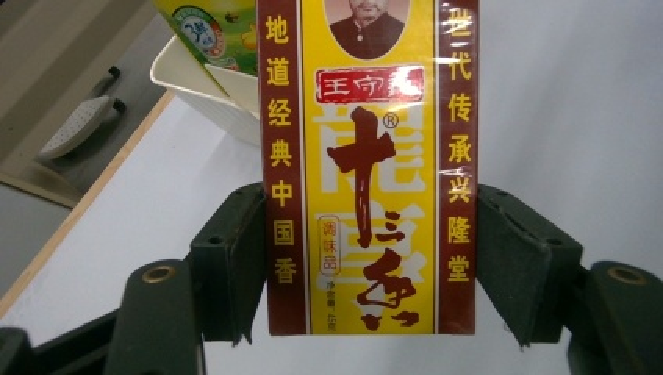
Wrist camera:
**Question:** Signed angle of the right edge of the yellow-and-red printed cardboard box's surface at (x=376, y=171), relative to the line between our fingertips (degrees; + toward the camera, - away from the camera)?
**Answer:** 3

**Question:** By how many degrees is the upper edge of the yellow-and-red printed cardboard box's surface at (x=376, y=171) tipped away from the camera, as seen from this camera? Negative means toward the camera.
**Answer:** -2

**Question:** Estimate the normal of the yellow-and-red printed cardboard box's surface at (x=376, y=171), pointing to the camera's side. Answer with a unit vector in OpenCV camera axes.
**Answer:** x=-0.05, y=0.08, z=-1.00

